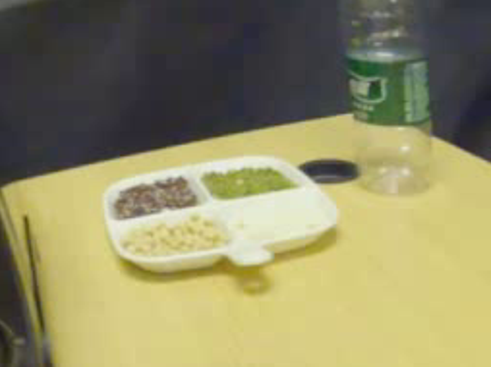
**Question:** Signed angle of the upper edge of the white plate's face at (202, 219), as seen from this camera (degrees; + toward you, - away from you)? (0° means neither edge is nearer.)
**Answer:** -60

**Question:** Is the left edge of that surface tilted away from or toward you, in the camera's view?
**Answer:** away from me

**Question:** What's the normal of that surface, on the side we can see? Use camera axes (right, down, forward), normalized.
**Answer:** [-0.09, -0.89, -0.44]

